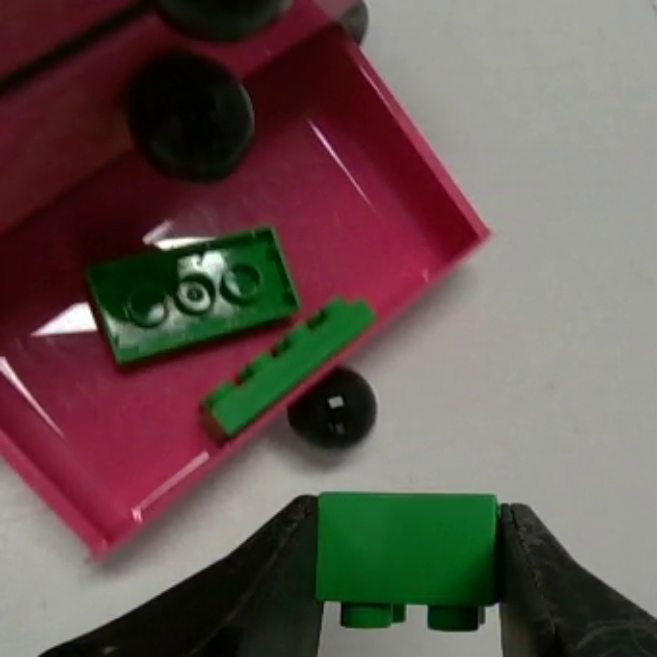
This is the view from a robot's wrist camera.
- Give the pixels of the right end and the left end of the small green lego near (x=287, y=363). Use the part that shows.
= (x=367, y=302) and (x=206, y=426)
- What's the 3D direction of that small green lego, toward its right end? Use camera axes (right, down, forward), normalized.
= (0.74, -0.57, 0.35)
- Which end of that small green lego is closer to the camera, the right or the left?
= The left end
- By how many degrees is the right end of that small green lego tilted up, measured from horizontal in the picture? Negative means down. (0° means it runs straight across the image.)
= 38
